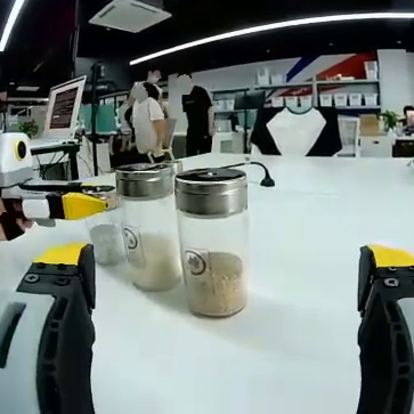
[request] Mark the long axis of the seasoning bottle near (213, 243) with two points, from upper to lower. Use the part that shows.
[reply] (209, 168) and (219, 317)
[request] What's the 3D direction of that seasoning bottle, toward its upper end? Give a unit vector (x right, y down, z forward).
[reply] [-0.05, -0.94, -0.34]
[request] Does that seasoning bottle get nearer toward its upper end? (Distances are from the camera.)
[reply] yes
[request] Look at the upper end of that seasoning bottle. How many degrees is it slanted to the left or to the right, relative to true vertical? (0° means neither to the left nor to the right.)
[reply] to the left by 1°
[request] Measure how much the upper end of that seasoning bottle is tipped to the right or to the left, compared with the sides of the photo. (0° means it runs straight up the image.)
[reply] to the left by 4°
